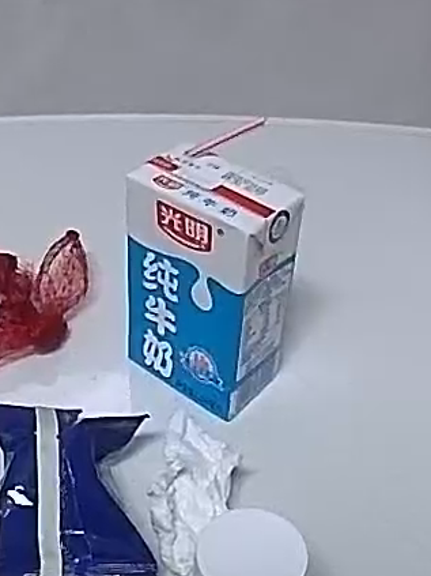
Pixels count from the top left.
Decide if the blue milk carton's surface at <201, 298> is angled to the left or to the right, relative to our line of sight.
left
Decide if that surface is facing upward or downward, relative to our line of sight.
down
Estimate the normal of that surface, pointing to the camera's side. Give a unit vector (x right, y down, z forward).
[-0.63, 0.45, -0.63]
